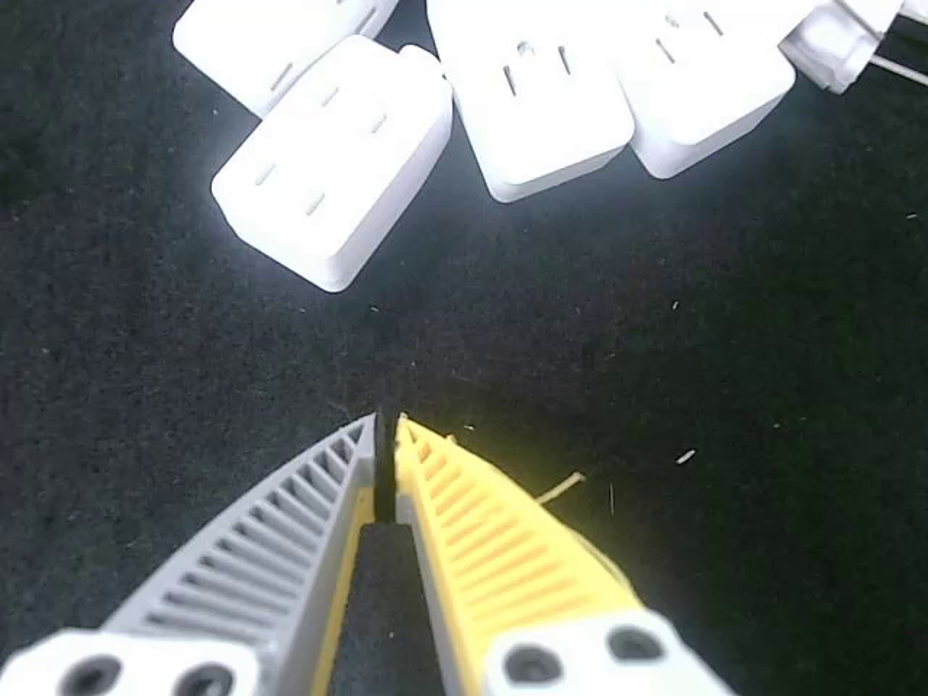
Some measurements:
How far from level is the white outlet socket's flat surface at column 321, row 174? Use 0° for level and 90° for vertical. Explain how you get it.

Normal (right, down, forward): (0.00, -0.23, -0.97)
Up: (0.00, -0.15, -0.99)
Result: 4 deg

